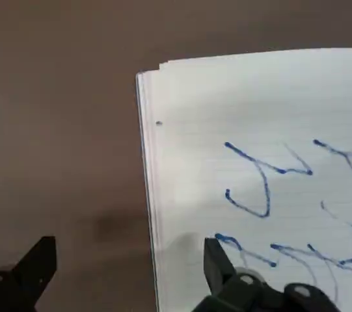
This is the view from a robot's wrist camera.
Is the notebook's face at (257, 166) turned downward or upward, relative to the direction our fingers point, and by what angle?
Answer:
upward by 1 degree
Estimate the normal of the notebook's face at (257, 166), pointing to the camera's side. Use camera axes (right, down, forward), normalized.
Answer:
x=0.06, y=0.09, z=-0.99
